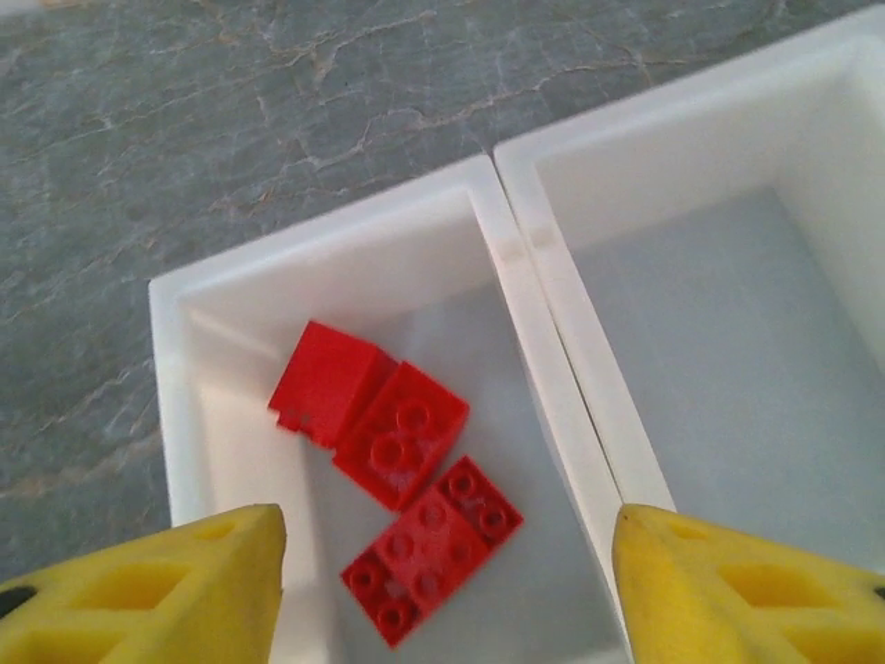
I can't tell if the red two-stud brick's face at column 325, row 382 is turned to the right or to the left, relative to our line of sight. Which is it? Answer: To the left.
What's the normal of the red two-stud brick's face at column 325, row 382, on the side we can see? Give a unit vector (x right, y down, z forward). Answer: x=-0.19, y=-0.24, z=-0.95
